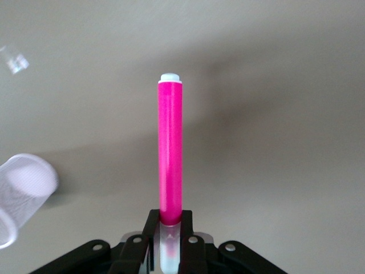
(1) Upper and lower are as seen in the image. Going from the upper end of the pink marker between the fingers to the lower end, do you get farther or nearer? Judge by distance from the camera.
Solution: Farther
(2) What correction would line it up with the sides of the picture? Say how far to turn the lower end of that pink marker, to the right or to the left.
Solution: 0 degrees
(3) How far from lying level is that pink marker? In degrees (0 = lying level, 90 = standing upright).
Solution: 20 degrees
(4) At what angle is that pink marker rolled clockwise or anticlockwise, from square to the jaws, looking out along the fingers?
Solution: 2 degrees clockwise
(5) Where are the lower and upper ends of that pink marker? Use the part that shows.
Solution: (170, 225) and (170, 73)
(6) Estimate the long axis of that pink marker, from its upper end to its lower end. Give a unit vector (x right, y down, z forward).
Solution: x=-0.01, y=0.99, z=0.14
